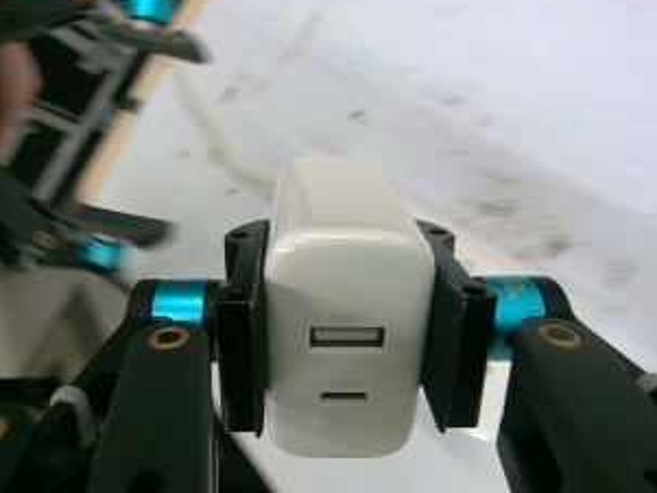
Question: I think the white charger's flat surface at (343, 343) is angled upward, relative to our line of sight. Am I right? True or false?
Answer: false

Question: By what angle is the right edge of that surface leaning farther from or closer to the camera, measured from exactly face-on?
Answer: farther from the camera by 8°

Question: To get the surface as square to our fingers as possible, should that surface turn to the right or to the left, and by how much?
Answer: 0°

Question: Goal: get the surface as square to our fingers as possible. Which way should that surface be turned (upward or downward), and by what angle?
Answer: turn it upward by 2°

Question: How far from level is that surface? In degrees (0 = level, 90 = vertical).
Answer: 53°

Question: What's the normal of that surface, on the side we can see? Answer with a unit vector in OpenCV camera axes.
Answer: x=0.09, y=0.37, z=-0.92

